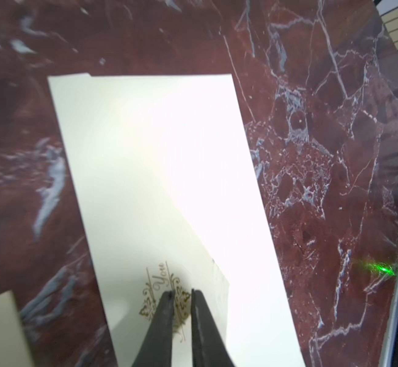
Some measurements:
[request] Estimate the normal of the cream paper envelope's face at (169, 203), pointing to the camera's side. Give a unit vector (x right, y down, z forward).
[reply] (0.50, -0.12, -0.86)
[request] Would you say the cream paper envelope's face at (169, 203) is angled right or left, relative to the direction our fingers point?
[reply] Right
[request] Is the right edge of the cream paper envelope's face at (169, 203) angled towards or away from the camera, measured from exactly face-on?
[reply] Away
